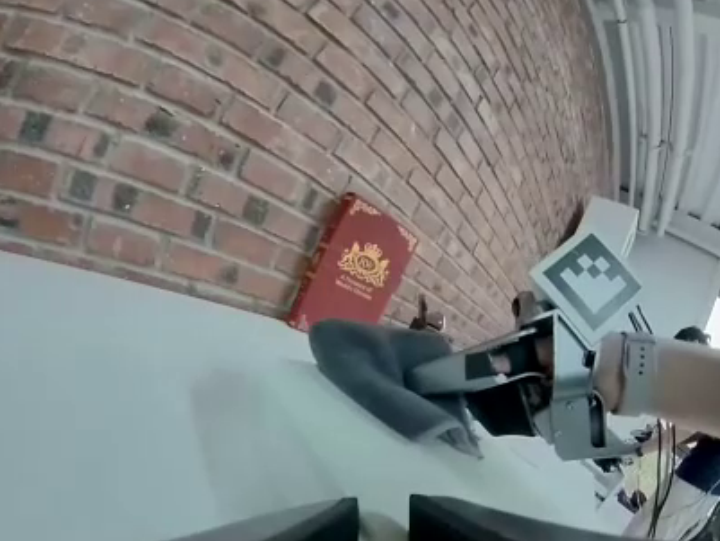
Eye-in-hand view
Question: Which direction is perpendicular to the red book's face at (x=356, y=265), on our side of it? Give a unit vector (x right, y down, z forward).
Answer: (0.40, 0.17, -0.90)

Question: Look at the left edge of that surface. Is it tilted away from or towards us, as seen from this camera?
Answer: towards

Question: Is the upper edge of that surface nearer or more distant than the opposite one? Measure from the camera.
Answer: nearer

